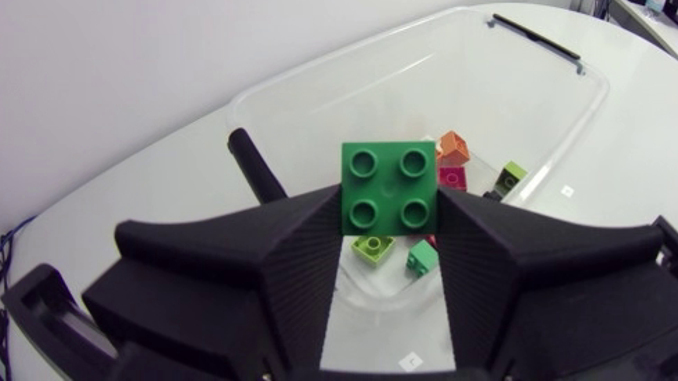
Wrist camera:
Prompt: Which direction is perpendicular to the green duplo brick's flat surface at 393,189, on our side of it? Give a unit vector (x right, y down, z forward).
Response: [-0.14, -0.13, -0.98]

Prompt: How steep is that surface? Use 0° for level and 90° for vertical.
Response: 26°

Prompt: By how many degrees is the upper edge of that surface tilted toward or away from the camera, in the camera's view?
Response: 8° away

